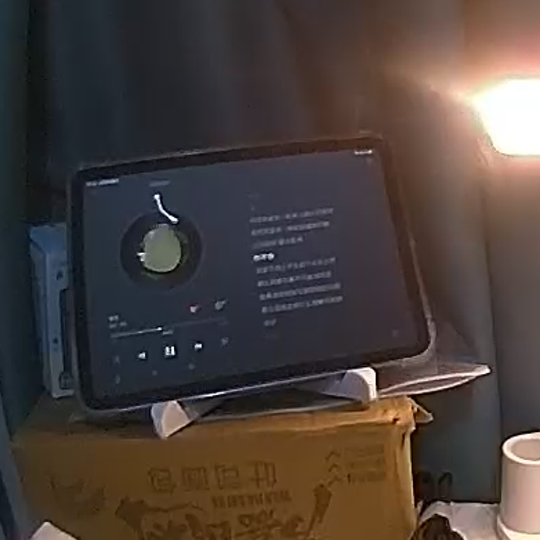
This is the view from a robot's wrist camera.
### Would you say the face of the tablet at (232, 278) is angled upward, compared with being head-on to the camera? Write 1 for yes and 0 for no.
1

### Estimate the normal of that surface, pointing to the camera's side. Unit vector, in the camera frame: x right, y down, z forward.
[0.02, -0.41, -0.91]

